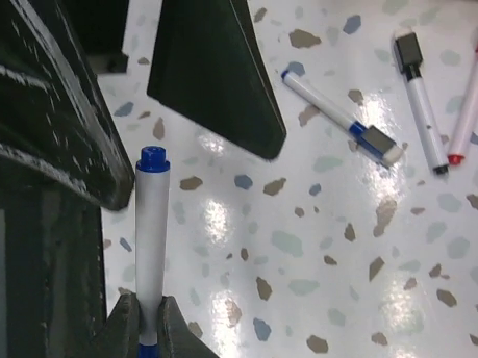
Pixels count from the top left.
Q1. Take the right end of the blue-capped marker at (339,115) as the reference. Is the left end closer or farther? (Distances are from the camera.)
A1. Farther

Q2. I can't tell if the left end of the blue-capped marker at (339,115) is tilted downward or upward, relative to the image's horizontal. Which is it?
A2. Upward

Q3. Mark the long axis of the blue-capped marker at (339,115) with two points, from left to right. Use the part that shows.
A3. (282,73) and (398,160)

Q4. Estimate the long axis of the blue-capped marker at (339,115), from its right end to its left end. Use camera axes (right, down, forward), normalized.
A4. [-0.67, -0.63, 0.39]

